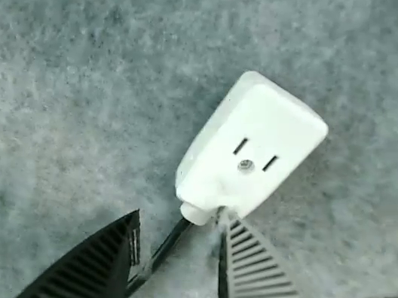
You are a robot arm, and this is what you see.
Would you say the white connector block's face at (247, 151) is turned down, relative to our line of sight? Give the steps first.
Normal (right, down, forward): x=0.01, y=0.33, z=-0.94
Result: yes
